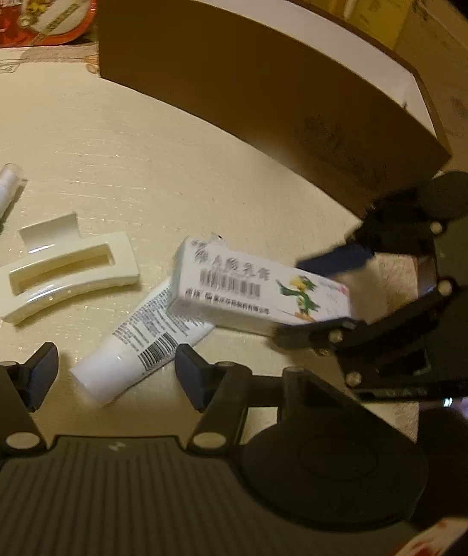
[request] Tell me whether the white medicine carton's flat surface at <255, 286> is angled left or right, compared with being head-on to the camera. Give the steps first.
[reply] Normal (right, down, forward): [0.34, -0.37, -0.86]
Result: right
